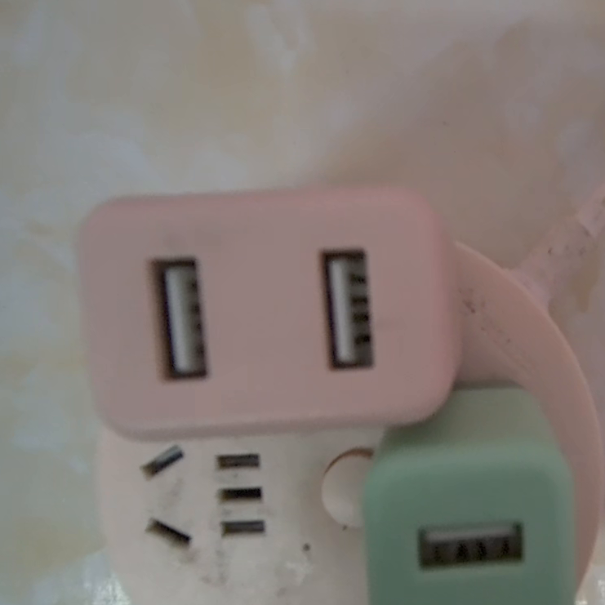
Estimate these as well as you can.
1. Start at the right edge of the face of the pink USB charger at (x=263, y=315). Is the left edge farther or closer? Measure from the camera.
farther
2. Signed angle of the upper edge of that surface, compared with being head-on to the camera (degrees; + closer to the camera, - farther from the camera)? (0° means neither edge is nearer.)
3
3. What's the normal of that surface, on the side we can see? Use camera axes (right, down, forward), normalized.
x=-0.27, y=0.02, z=-0.96
